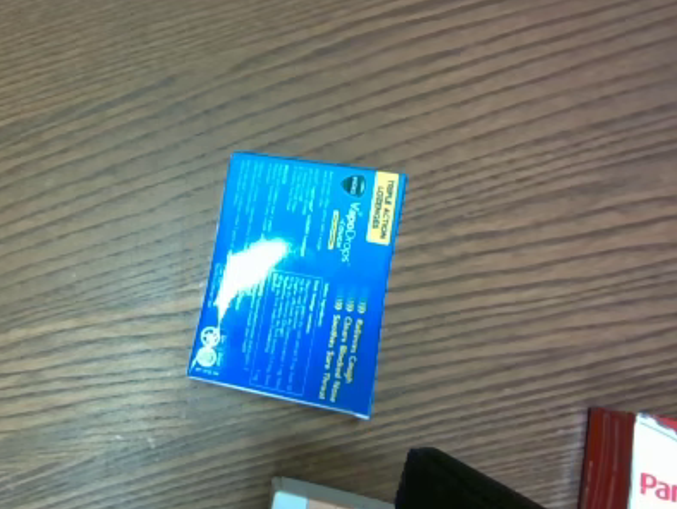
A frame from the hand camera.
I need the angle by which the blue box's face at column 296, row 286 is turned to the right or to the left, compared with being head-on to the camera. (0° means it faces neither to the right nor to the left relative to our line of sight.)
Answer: 6° right
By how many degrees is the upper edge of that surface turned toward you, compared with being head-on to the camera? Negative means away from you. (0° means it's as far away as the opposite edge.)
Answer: -7
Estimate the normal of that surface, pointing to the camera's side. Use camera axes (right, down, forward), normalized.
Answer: x=0.18, y=-0.18, z=-0.97
